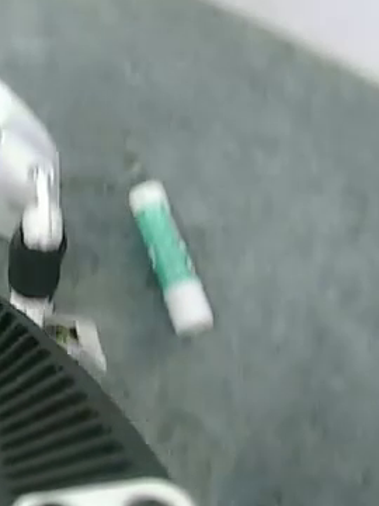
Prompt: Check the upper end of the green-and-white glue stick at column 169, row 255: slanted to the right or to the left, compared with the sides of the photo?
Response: to the left

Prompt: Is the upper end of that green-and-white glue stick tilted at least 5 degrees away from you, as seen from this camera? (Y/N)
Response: Y

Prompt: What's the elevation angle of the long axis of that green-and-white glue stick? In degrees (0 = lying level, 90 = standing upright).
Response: 0 degrees

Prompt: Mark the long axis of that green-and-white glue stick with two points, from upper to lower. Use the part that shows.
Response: column 139, row 183 and column 200, row 331

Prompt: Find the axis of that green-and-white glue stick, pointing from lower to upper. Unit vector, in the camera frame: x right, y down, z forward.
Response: x=-0.34, y=-0.88, z=0.34

